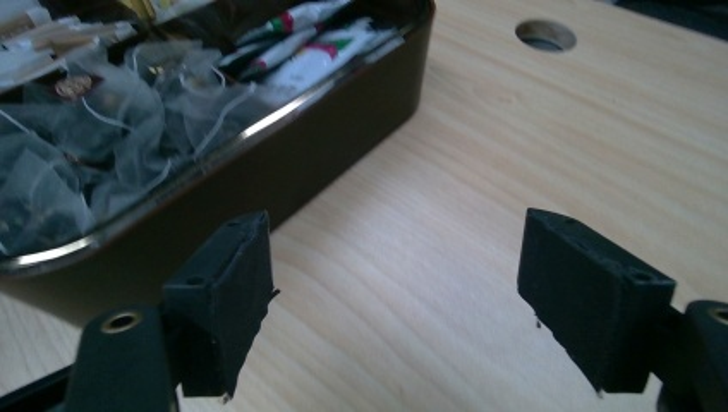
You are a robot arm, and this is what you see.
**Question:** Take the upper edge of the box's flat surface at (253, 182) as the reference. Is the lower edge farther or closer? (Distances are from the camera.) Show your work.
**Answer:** Normal (right, down, forward): [0.74, 0.55, -0.39]
Result: Farther.

